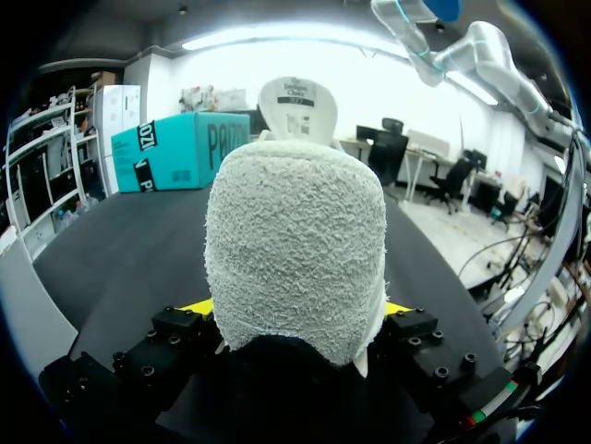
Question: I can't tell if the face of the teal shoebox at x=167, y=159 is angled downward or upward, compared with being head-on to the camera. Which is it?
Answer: Downward.

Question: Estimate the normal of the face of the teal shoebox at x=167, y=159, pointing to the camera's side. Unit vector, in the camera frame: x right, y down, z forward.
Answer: x=-0.01, y=0.49, z=-0.87

